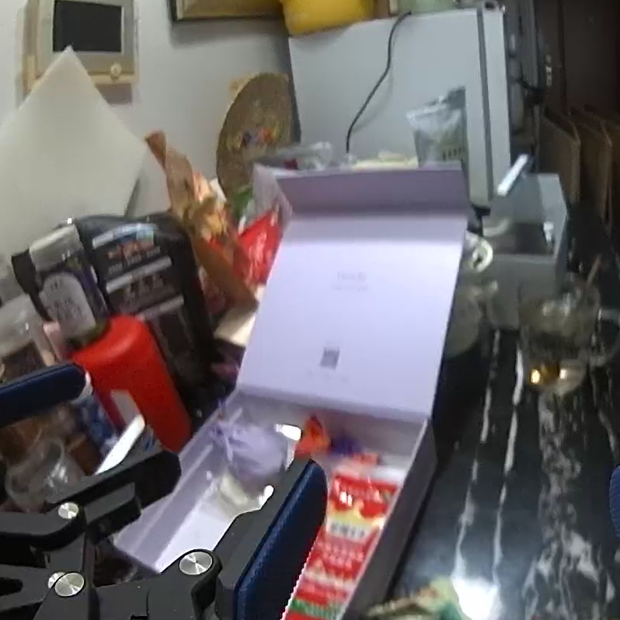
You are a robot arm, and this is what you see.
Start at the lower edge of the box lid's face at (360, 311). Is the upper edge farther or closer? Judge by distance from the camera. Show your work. Normal (right, down, forward): (-0.48, -0.39, -0.78)
Result: Farther
